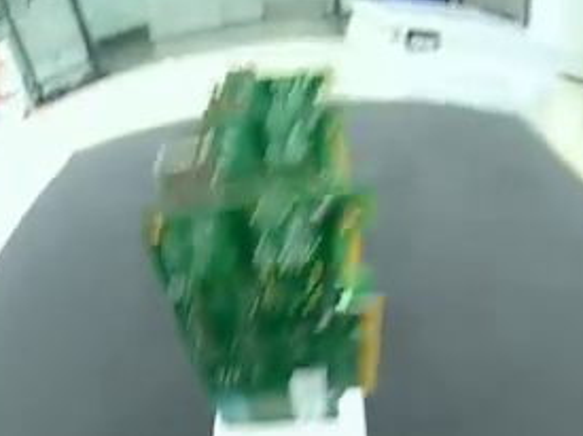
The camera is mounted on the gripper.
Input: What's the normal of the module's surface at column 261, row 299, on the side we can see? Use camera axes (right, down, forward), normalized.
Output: (0.03, 0.50, -0.86)
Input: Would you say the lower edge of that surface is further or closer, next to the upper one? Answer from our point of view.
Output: further
